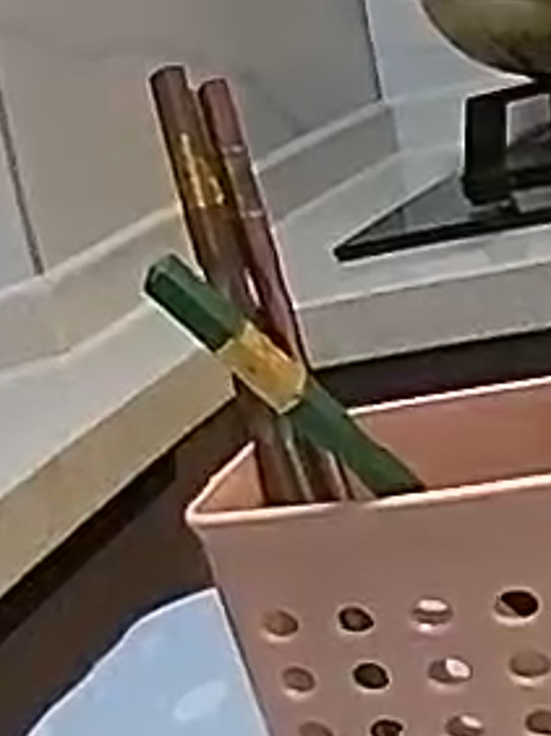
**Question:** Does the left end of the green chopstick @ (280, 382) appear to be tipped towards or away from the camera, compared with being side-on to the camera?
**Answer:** Towards the camera

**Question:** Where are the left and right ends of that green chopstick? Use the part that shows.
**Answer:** (152, 264) and (410, 499)

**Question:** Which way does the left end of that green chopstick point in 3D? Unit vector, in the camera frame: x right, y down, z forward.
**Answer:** (-0.71, -0.63, -0.32)

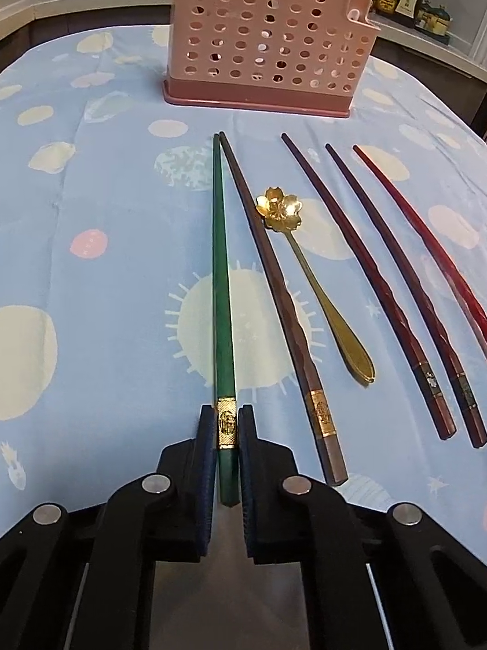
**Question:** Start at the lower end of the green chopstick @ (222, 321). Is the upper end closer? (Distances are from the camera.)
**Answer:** No

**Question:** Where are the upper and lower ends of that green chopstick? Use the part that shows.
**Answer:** (216, 134) and (229, 507)

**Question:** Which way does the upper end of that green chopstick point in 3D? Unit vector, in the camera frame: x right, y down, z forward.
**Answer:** (-0.06, -0.85, 0.53)

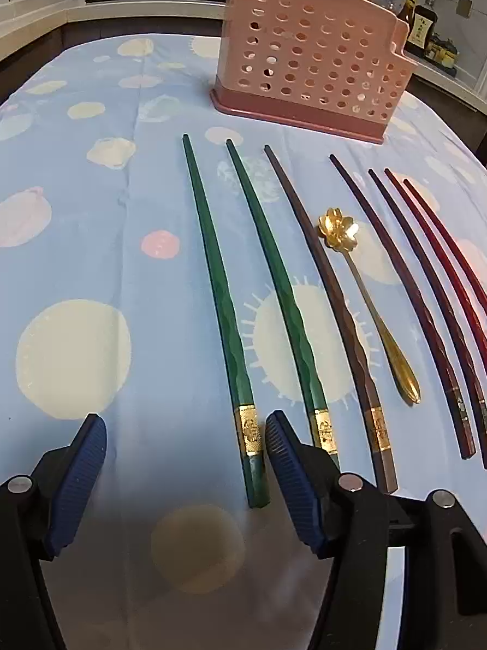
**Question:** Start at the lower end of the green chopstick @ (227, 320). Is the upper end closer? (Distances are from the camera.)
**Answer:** No

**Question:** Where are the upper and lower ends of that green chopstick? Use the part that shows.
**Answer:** (184, 135) and (260, 507)

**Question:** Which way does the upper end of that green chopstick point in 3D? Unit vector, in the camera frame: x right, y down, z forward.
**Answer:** (-0.20, -0.87, 0.45)

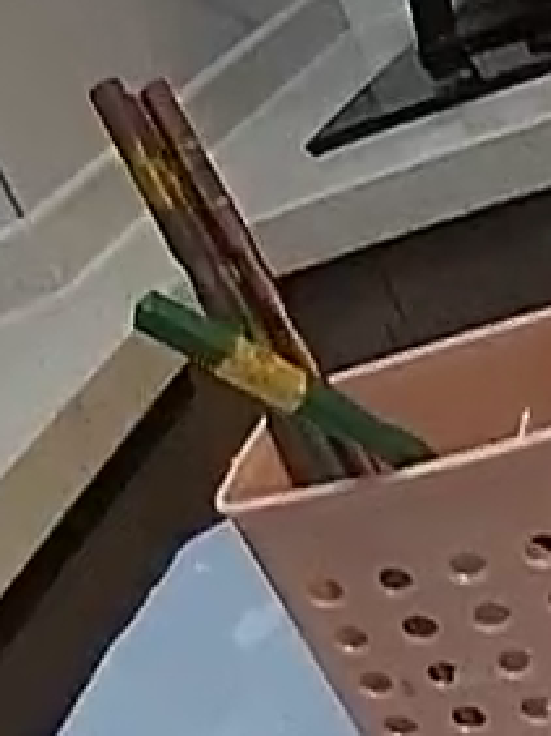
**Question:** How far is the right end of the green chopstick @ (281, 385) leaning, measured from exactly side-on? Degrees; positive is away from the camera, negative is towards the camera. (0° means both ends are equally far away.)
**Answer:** 20

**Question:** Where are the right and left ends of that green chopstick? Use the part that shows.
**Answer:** (428, 464) and (135, 305)

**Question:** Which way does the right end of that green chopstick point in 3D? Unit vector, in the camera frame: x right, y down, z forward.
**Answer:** (0.83, 0.45, 0.33)

